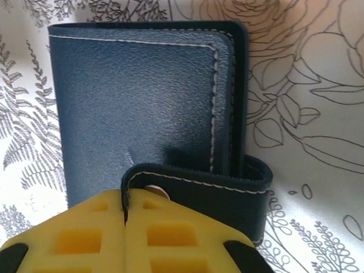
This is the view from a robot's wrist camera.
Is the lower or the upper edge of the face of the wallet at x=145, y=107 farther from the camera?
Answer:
Lower
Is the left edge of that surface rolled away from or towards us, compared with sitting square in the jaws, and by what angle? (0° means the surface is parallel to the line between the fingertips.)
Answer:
Away by 39 degrees
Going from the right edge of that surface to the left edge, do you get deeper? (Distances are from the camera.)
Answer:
Yes
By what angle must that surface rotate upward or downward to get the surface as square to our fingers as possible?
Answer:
Turn it down by 7 degrees
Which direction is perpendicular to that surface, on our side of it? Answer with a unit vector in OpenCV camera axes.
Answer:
x=-0.48, y=0.37, z=-0.79
